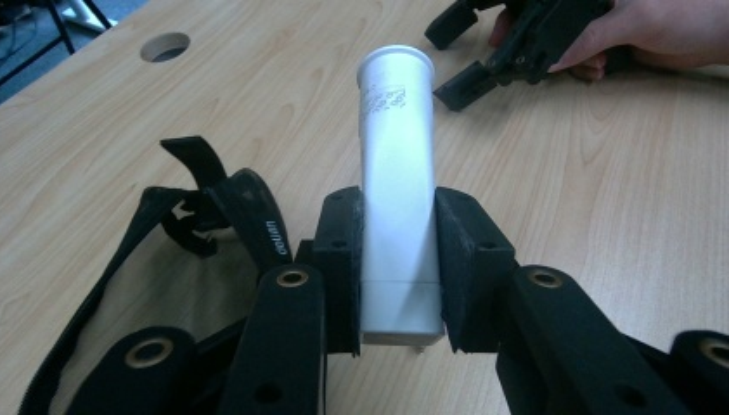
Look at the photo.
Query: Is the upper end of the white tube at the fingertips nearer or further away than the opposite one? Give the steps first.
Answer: Ends: upper <395, 45>; lower <400, 344>
Axis, lower to upper (right, down, forward): x=0.02, y=-0.91, z=0.42
Result: Further away
